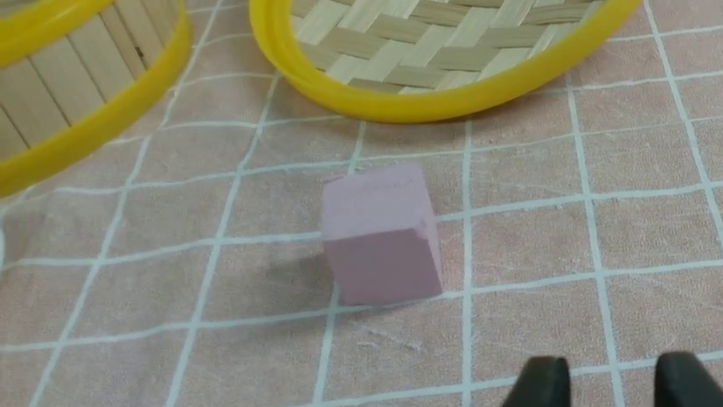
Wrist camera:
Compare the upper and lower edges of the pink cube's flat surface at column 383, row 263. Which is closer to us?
The upper edge.
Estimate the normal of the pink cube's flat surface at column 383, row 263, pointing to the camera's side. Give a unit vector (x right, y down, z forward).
x=-0.05, y=0.65, z=-0.75
